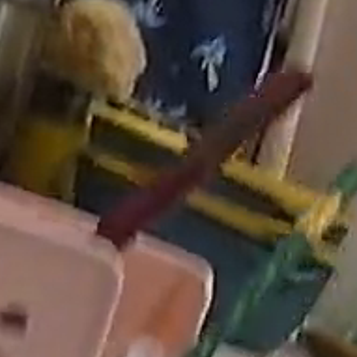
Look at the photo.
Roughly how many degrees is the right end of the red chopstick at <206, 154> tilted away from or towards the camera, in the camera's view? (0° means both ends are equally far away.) away from the camera by 6 degrees
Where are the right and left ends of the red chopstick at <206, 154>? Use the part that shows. <304, 67> and <107, 244>
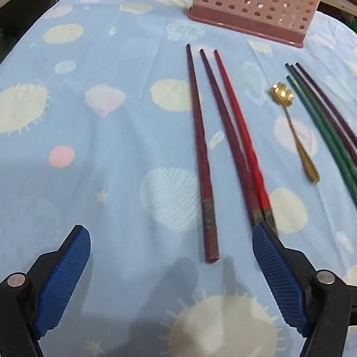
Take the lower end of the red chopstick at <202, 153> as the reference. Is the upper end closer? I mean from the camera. no
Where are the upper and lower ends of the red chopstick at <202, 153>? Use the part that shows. <187, 44> and <212, 262>
